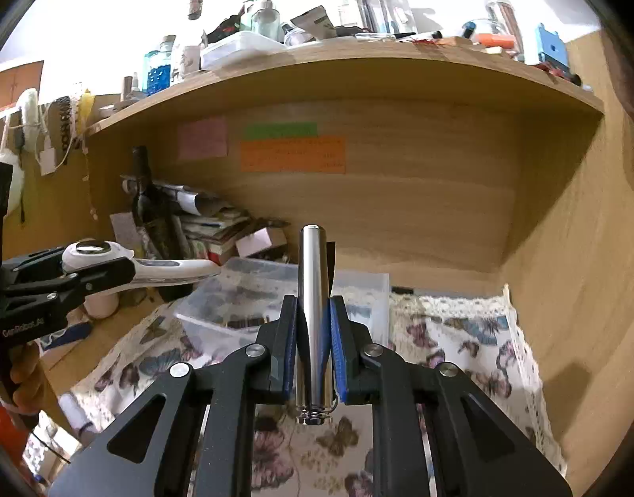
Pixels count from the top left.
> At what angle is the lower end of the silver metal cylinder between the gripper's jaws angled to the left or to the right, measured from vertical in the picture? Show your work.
Ends: lower x=315, y=424; upper x=311, y=225
Result: 1° right
